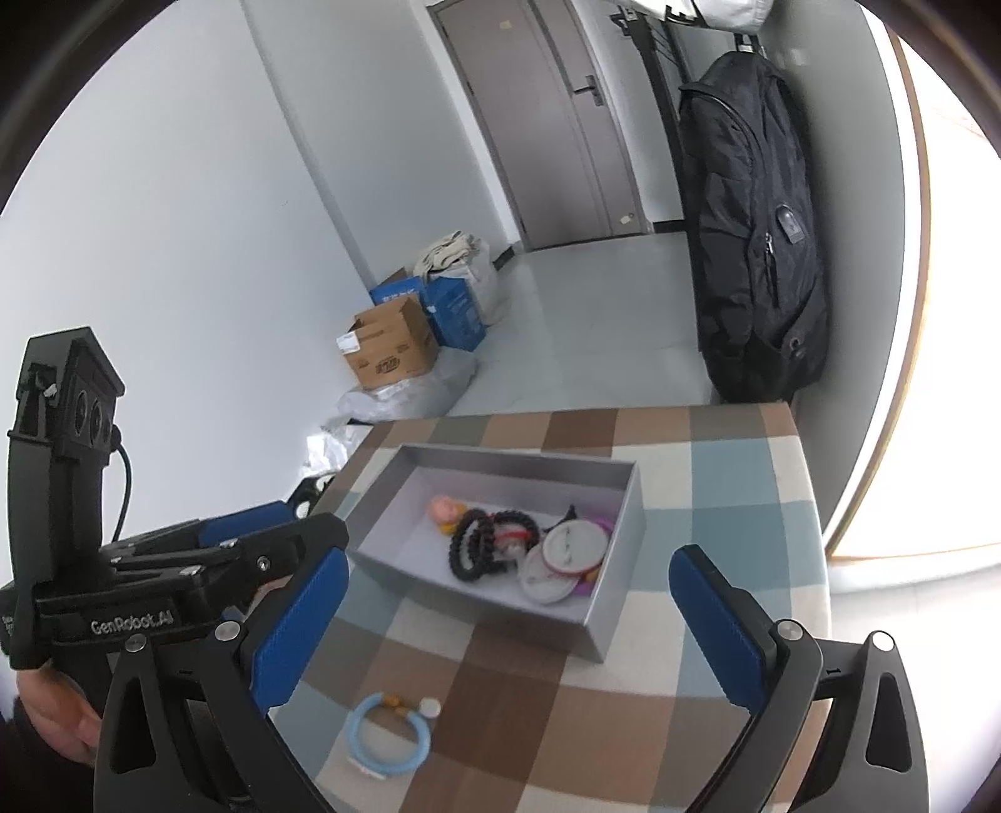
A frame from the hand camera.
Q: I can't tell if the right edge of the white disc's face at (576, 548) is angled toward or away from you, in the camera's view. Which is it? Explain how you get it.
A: Normal (right, down, forward): (-0.32, -0.79, -0.52)
Result: toward
